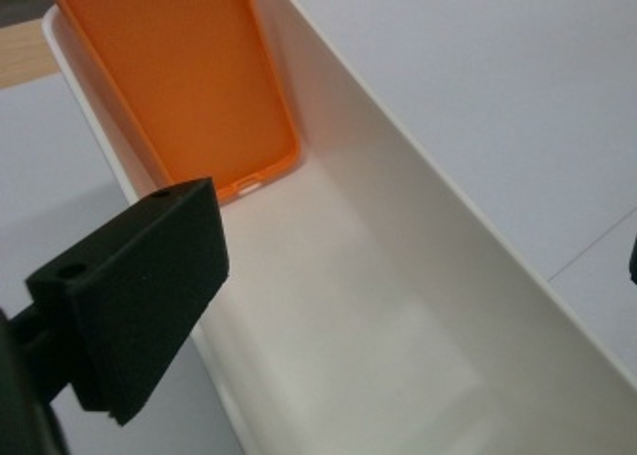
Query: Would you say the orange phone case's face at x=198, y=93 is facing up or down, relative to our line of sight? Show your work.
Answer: Normal (right, down, forward): x=0.42, y=0.46, z=-0.78
Result: Down
